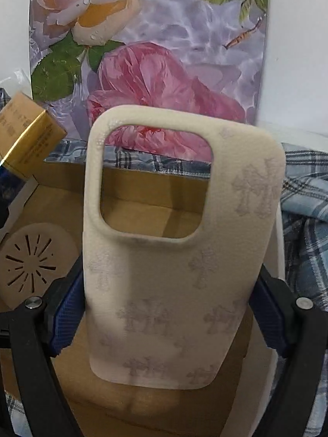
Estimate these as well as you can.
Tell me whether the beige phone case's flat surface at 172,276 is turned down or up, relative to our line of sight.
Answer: down
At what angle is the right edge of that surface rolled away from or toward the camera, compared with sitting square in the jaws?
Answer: 0°
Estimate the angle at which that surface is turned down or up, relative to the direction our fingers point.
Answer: up by 4°
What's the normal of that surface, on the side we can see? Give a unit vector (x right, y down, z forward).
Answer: [-0.01, 0.29, -0.96]
